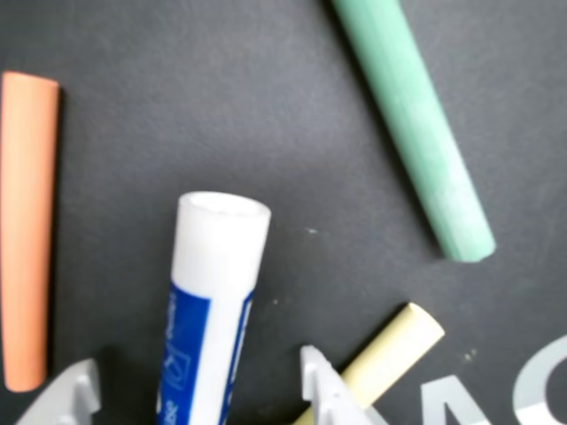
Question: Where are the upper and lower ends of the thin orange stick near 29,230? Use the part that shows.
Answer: 37,76 and 27,390

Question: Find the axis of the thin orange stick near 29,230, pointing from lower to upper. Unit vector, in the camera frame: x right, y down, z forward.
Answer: (0.26, -0.93, -0.25)

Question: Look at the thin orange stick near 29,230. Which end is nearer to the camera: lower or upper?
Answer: Upper.

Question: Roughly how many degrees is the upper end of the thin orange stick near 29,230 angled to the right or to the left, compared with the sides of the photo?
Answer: 2 degrees right.

